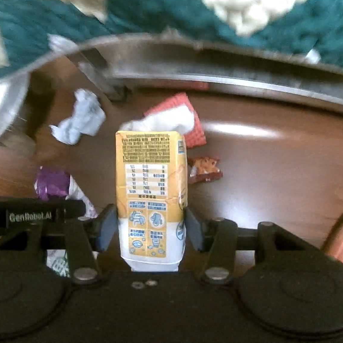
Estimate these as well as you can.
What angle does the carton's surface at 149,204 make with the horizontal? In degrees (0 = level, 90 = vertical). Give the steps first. Normal (right, down, forward): [-0.13, 0.07, -0.99]
Up: [-0.17, -0.10, -0.98]
Result: 10°
